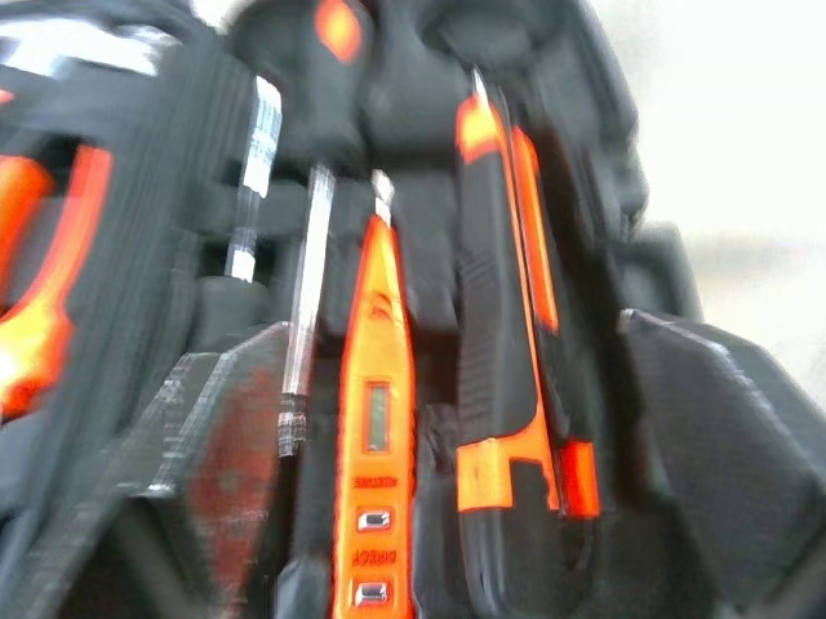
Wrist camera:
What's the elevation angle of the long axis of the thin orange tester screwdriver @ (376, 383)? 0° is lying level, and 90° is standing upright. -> 1 deg
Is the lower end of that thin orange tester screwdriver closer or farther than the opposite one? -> closer
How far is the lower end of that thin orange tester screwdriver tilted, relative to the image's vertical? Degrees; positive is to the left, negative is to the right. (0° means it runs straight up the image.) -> 1
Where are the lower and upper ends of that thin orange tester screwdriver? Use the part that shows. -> (371, 618) and (382, 172)
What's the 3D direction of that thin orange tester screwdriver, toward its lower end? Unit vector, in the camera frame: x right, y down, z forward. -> x=0.01, y=0.87, z=-0.50
